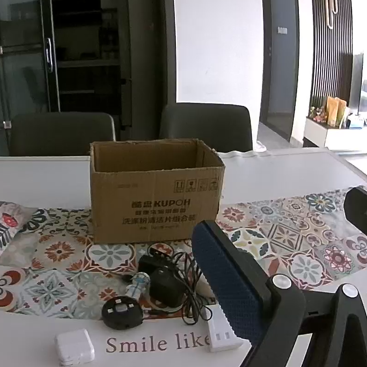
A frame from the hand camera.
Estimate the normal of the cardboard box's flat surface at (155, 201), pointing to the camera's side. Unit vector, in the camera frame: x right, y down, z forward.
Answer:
[0.25, 0.49, -0.83]
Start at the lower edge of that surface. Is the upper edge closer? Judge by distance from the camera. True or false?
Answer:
true
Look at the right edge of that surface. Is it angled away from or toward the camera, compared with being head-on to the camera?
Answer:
away from the camera
